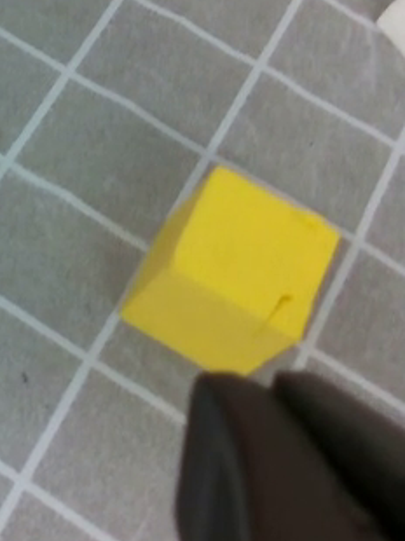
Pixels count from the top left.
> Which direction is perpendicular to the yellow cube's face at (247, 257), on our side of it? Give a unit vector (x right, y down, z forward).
(0.42, -0.36, -0.83)
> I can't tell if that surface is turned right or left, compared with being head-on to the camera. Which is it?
right
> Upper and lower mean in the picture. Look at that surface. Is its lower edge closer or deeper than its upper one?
closer
